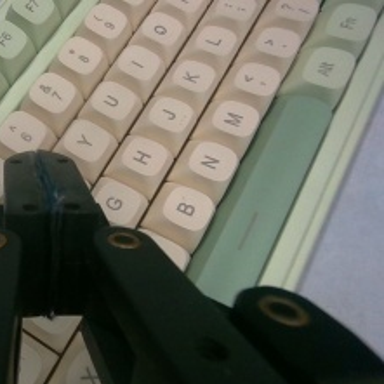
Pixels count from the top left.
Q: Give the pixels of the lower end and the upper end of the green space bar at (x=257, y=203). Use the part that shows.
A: (x=212, y=297) and (x=308, y=97)
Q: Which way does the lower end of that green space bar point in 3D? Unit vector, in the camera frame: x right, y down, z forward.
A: [-0.38, 0.76, -0.52]
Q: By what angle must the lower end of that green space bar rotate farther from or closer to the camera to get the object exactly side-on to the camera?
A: turn it farther from the camera by 35 degrees
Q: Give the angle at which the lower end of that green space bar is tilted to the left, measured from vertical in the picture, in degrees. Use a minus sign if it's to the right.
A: 26
